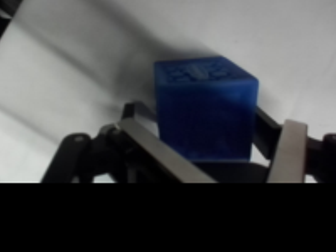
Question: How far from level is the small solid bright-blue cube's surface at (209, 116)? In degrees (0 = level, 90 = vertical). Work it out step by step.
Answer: Normal (right, down, forward): [0.09, 0.49, -0.87]
Up: [0.08, 0.52, -0.85]
Result: 2°

